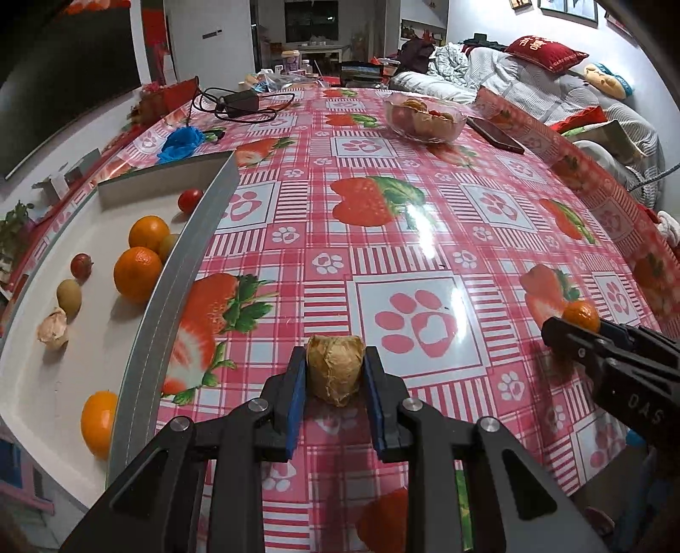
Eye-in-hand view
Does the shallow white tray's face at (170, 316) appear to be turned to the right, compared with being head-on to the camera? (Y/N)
Y

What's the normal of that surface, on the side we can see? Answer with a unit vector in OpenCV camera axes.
x=0.99, y=0.05, z=0.10

